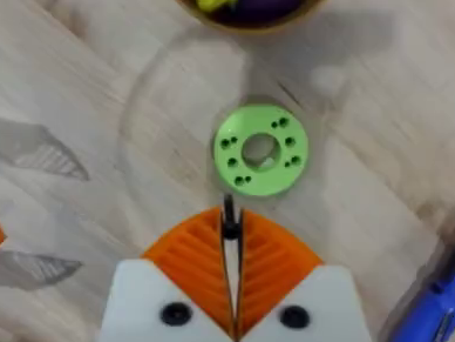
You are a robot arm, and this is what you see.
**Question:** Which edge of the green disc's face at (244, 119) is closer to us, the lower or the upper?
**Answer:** upper

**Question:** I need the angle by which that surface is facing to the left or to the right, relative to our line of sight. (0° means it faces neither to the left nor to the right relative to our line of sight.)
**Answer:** right by 3 deg

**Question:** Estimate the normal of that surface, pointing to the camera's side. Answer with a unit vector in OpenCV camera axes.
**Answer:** (0.02, 0.26, -0.97)

